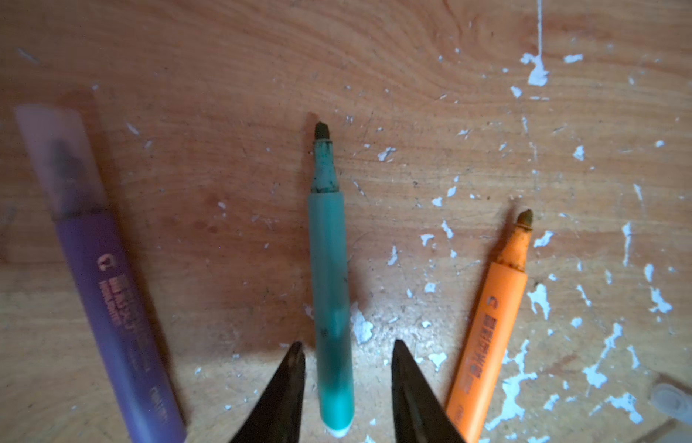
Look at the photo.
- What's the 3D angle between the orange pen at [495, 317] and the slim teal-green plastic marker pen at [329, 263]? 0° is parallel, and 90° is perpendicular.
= 19°
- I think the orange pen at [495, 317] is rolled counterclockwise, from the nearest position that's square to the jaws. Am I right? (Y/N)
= N
